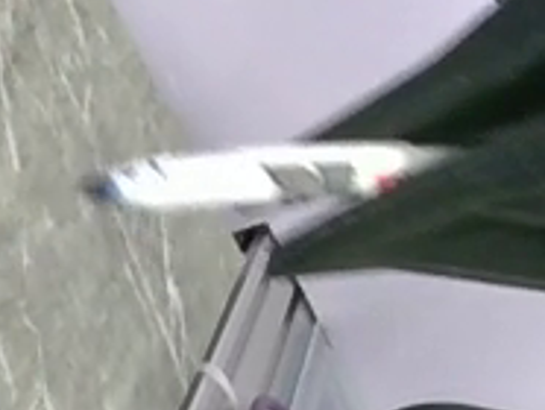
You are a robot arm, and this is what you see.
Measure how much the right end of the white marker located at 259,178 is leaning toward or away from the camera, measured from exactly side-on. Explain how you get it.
Ends: right 447,163; left 84,193
Axis, left to right (right, down, forward): x=0.68, y=-0.07, z=0.73
Result: 48° away from the camera
